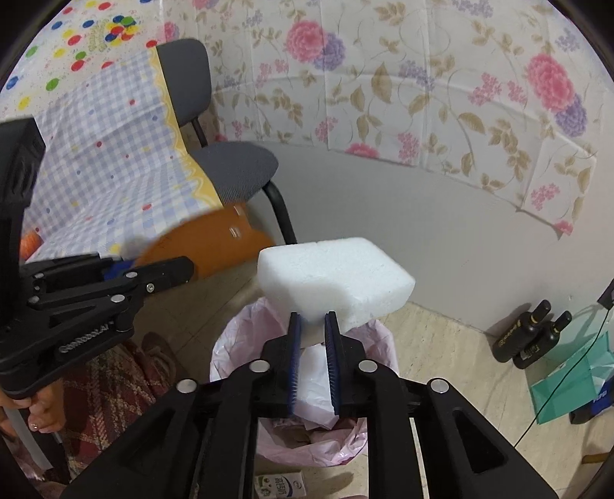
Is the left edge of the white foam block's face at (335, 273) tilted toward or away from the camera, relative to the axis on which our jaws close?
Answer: toward the camera
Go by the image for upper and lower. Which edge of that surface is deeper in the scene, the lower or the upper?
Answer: the upper edge
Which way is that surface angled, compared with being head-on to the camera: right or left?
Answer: right
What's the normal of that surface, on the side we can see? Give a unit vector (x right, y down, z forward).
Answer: [0.17, -0.81, -0.57]
